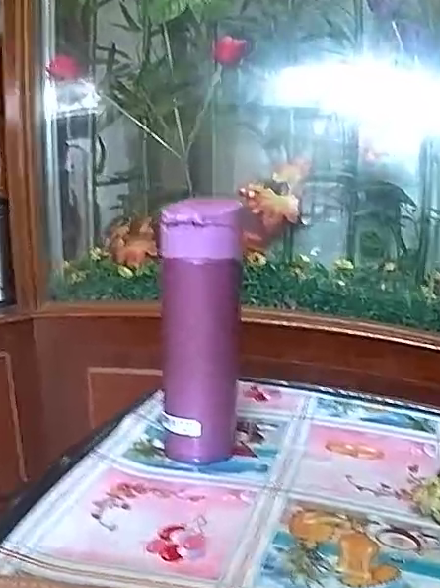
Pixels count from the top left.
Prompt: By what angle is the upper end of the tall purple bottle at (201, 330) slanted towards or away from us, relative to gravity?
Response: 0°.

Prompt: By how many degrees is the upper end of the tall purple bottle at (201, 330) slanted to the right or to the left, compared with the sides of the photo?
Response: 0°.

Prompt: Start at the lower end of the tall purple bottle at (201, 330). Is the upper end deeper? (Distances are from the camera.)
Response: No.

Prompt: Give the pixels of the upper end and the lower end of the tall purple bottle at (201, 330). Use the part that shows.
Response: (200, 198) and (200, 463)

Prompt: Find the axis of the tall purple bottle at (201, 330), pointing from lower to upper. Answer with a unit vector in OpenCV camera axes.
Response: [0.02, -0.99, -0.13]

